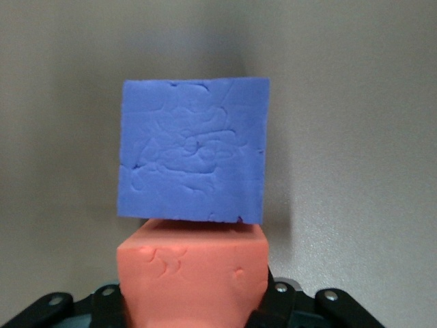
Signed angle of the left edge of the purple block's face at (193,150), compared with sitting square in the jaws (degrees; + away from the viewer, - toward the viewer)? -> 8
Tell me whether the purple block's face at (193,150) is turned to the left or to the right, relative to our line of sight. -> left
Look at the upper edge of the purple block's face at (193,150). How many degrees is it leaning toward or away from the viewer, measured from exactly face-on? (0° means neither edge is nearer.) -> 4 degrees away
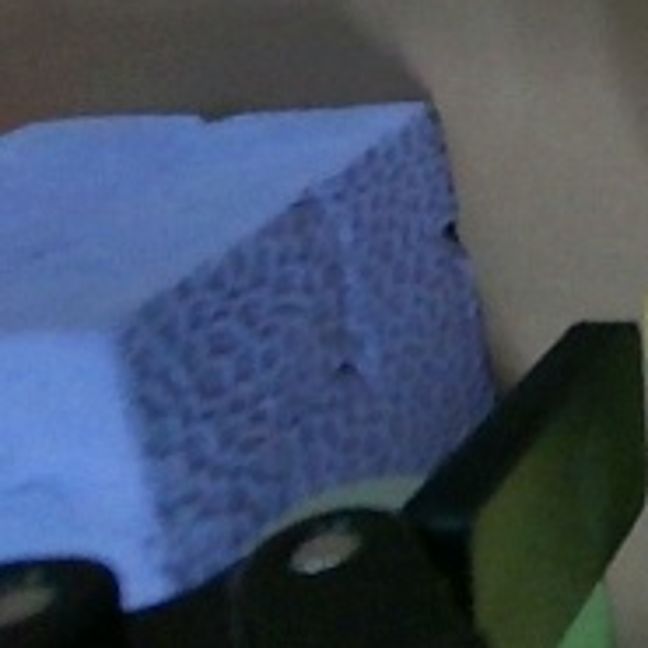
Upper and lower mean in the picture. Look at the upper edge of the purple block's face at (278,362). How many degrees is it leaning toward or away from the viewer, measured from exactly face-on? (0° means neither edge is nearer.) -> 3 degrees toward
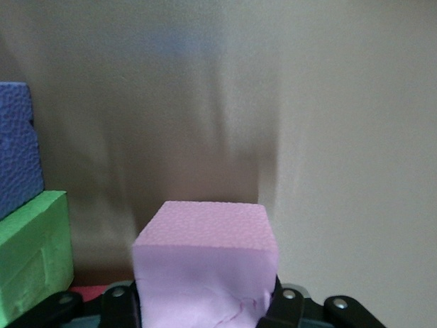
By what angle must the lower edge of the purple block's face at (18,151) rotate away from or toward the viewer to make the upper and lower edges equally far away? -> 0 degrees
